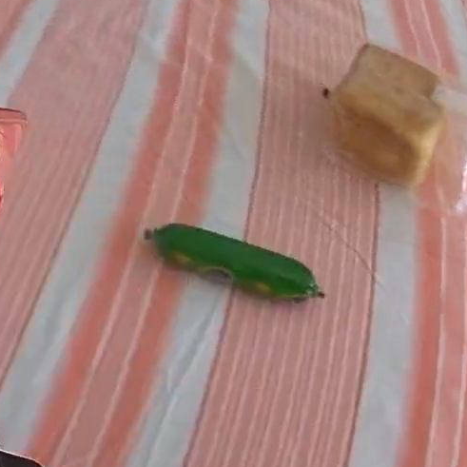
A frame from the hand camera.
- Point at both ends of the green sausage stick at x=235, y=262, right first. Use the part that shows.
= x=324, y=292 and x=145, y=233
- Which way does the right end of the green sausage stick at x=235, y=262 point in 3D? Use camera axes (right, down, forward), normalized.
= x=0.95, y=0.27, z=-0.16
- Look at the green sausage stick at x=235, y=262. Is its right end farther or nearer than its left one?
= Nearer
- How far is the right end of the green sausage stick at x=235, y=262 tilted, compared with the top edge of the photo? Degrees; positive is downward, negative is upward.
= 18
